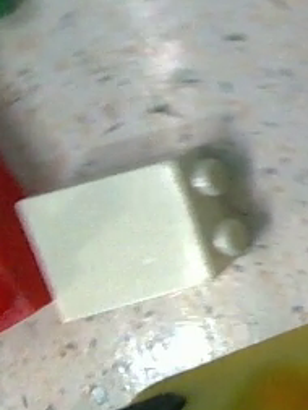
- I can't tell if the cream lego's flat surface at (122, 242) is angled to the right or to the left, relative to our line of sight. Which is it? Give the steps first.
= Normal (right, down, forward): [-0.47, 0.28, -0.84]
Result: to the left
